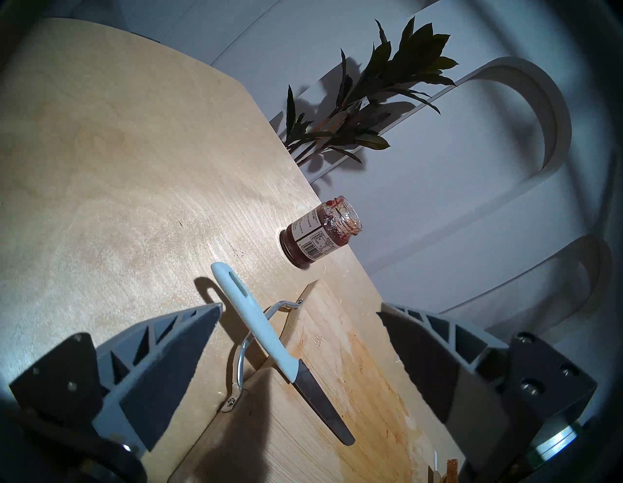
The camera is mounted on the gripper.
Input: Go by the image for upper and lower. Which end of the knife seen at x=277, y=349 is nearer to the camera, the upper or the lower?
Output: upper
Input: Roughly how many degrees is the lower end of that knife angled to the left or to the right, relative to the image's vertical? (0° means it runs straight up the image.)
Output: right by 38 degrees
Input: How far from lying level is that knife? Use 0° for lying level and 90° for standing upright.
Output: 4 degrees
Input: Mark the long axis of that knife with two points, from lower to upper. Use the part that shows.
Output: x=354, y=442 and x=214, y=262
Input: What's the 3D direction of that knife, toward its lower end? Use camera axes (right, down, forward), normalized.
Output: [0.51, 0.84, 0.20]
